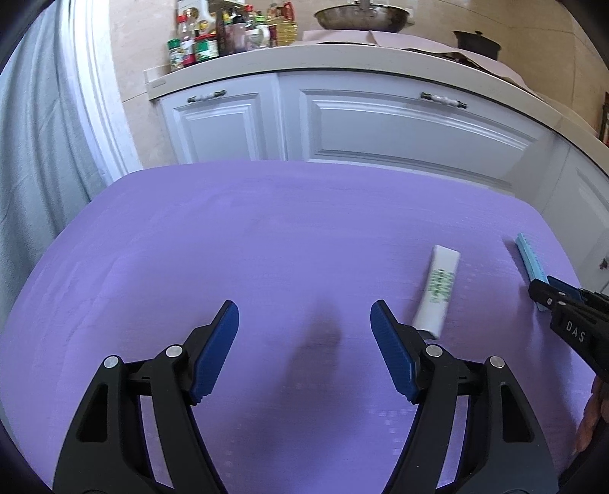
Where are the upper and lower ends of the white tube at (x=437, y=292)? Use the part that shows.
(x=447, y=247) and (x=424, y=335)
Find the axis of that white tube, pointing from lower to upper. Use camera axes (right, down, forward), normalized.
x=0.57, y=-0.53, z=0.63
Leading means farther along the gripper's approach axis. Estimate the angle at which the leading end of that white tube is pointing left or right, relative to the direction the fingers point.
37 degrees right
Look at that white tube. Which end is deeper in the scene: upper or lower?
Upper
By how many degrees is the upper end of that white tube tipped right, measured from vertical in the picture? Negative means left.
15
